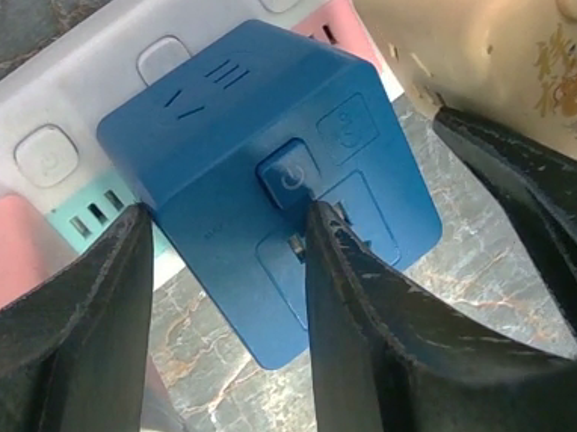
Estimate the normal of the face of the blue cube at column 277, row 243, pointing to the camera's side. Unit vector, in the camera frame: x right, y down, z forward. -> [0.43, 0.39, -0.81]
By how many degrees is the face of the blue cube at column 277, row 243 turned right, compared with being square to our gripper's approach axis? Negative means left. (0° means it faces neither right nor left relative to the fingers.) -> 25
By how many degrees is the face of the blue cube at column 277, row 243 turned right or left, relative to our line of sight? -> 28 deg right
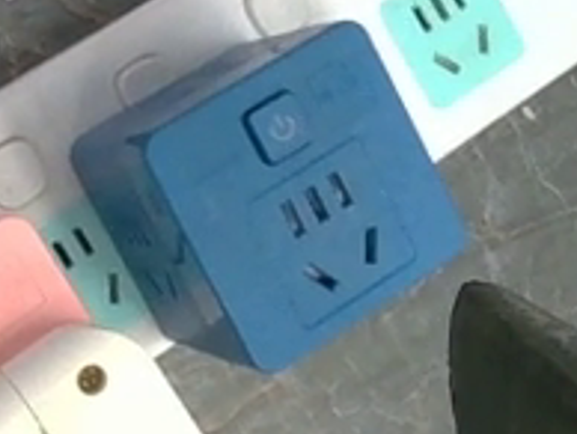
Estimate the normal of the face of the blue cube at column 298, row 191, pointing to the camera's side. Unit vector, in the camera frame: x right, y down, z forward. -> [0.42, 0.02, -0.91]
